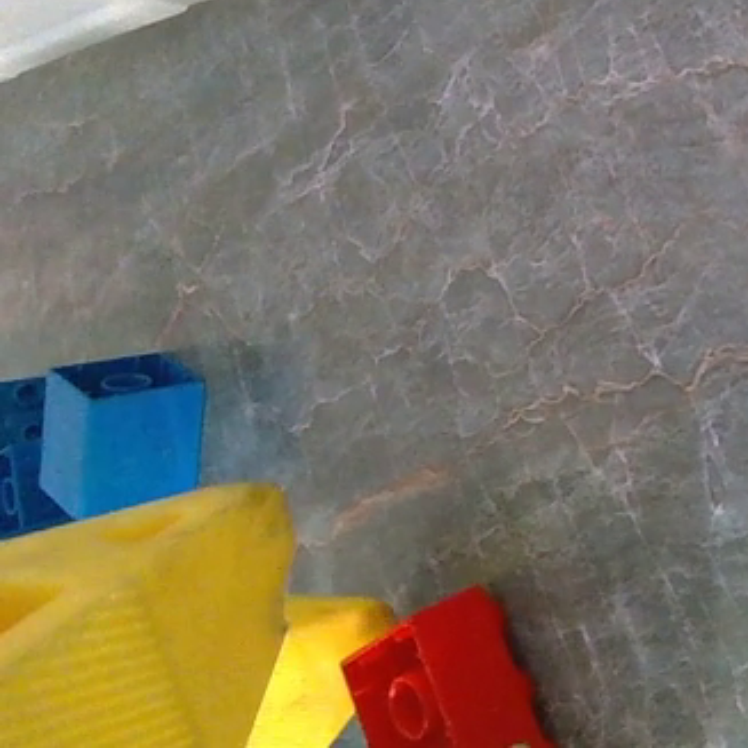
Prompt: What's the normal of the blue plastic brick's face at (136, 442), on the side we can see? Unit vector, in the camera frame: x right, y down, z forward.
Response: (0.55, 0.30, -0.78)

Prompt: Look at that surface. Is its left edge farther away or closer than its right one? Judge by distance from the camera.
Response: closer

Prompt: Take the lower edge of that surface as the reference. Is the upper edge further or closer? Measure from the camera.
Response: closer

